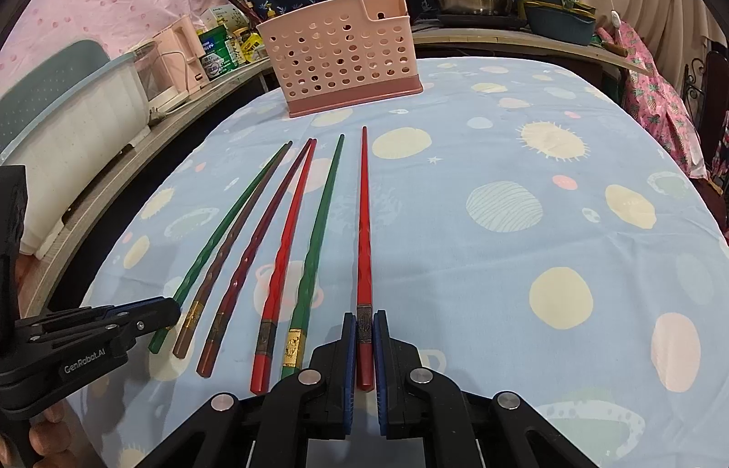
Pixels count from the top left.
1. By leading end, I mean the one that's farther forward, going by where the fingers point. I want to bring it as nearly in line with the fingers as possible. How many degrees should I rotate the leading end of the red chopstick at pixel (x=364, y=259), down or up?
Turn it down by 33°
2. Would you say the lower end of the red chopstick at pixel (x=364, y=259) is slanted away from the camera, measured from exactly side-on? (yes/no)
No
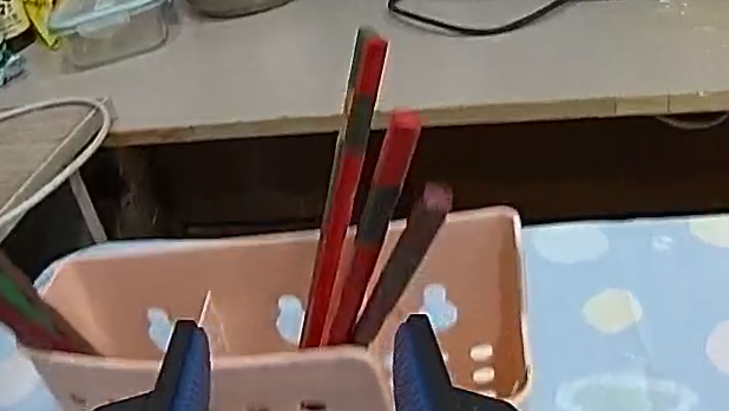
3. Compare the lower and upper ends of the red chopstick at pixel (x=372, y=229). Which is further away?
The lower end
